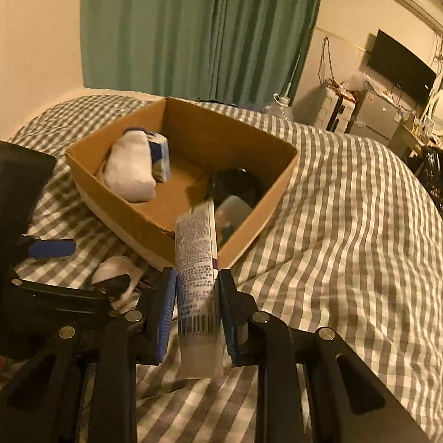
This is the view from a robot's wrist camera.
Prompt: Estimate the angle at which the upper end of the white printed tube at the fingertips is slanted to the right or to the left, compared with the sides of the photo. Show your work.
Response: Ends: upper (192, 200); lower (203, 378)
Result: 3 deg to the left

